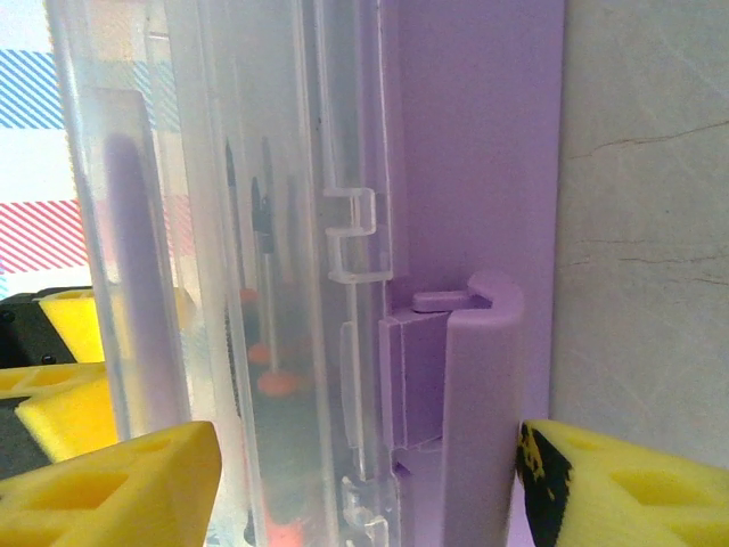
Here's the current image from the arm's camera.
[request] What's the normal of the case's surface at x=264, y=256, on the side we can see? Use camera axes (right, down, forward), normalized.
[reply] x=0.05, y=0.18, z=-0.98
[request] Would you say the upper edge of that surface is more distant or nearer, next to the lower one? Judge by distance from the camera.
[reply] Nearer.
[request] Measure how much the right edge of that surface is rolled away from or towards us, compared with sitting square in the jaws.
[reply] 3 degrees away from us.
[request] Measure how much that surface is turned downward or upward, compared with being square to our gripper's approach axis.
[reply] 16 degrees upward.
